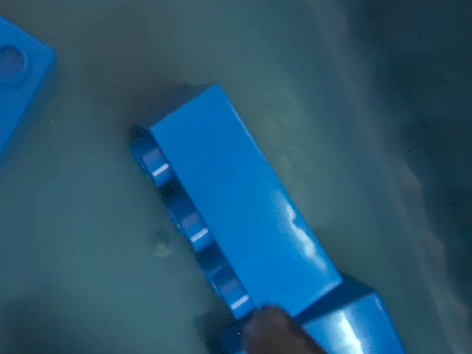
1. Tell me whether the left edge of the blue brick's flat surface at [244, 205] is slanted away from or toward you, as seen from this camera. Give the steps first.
Normal (right, down, forward): (0.26, 0.10, -0.96)
Result: Toward.
